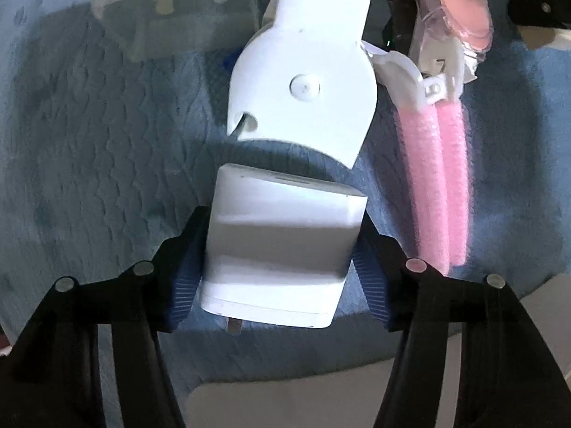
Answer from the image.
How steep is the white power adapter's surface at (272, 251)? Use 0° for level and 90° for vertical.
2°
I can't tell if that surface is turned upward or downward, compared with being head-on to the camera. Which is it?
Downward
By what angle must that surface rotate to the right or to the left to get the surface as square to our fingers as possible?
Turn it to the left by 2°
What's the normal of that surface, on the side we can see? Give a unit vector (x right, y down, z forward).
(0.08, 0.25, -0.96)
